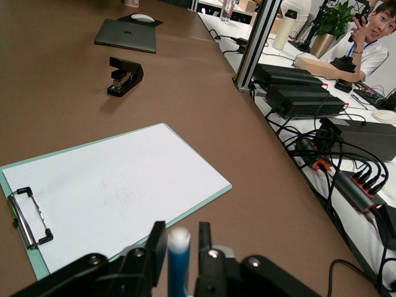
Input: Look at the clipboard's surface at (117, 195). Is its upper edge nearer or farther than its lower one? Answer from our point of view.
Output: Farther
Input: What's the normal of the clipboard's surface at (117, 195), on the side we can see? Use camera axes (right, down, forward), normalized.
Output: [0.23, -0.76, -0.61]
